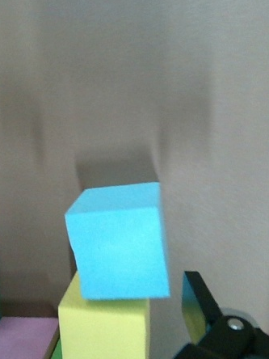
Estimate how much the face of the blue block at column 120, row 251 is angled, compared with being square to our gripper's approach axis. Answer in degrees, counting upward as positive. -6
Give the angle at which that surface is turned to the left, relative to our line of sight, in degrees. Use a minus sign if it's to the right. 11
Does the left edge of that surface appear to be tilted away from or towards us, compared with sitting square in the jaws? Away from us.
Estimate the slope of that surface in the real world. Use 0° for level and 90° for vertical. 2 degrees.
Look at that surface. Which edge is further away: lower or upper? The lower edge.
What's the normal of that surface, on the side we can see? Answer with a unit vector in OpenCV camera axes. [-0.13, 0.23, -0.96]
